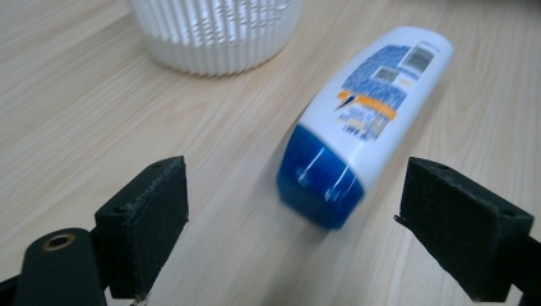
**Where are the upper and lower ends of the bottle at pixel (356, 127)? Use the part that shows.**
(420, 25) and (301, 214)

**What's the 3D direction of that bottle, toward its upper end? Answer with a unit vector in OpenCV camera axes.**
[0.56, -0.71, 0.43]

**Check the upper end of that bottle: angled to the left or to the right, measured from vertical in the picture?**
to the right

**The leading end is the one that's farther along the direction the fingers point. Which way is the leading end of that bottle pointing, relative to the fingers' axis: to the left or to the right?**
to the right

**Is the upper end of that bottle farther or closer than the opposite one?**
farther

